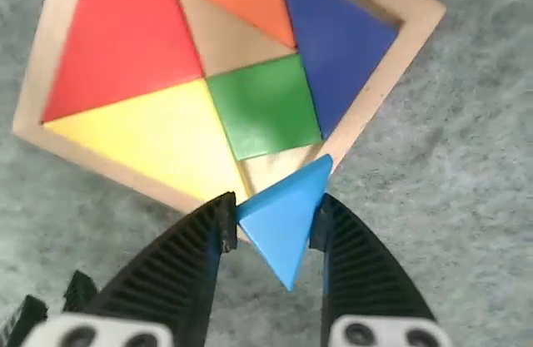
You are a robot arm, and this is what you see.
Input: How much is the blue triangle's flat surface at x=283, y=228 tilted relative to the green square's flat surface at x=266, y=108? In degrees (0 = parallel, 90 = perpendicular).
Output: 19°
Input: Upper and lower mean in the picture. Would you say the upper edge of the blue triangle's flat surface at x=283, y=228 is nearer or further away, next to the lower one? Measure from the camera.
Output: nearer
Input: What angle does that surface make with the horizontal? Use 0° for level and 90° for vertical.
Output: 20°
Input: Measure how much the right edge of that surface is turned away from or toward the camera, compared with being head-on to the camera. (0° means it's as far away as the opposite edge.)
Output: 7° away
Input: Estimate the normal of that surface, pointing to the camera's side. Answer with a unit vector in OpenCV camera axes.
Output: (0.06, 0.20, -0.98)
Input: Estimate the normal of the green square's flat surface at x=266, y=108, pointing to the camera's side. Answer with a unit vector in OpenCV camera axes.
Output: (-0.08, 0.49, -0.87)
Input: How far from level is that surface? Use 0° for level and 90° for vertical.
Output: 0°
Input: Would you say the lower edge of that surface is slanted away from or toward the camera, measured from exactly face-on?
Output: away
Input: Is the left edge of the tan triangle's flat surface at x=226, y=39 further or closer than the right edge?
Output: further
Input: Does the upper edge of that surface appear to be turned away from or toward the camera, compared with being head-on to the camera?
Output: toward
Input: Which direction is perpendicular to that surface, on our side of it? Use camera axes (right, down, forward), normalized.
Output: (-0.09, 0.49, -0.86)
